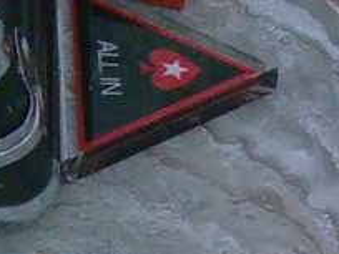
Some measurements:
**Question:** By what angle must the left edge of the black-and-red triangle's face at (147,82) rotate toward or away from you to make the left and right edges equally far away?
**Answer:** turn it toward me by 4°

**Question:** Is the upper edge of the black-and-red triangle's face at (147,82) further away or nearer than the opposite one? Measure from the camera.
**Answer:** further away

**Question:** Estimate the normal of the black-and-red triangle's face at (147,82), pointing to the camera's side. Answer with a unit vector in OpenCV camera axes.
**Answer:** (-0.03, -0.65, -0.76)

